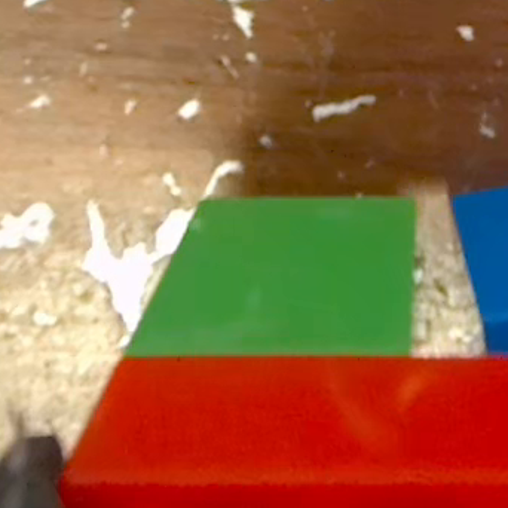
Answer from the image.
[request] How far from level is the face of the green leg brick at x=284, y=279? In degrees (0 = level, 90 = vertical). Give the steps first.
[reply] Normal (right, down, forward): [-0.02, -0.89, -0.46]
Up: [-0.06, 0.39, -0.92]
Result: 86°
